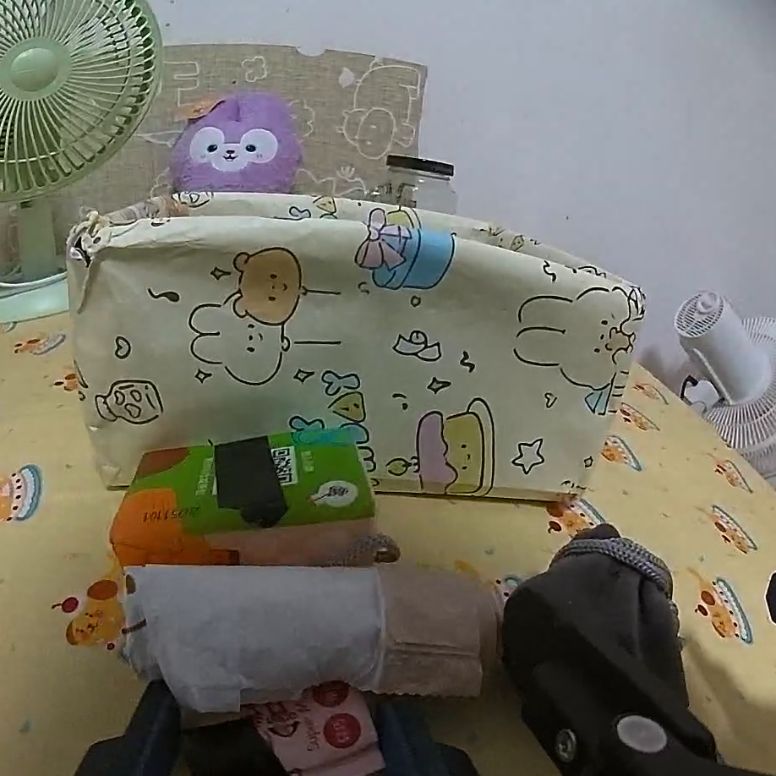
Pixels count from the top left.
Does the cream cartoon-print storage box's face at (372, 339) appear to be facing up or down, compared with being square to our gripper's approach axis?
down
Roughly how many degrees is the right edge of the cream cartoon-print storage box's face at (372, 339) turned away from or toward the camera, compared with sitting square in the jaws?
away by 2 deg
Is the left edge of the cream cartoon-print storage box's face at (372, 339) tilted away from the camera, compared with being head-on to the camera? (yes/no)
no
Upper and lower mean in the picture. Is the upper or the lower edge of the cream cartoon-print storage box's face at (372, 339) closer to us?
upper
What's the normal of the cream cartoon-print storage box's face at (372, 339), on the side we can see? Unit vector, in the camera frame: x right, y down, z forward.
x=0.21, y=0.44, z=-0.87
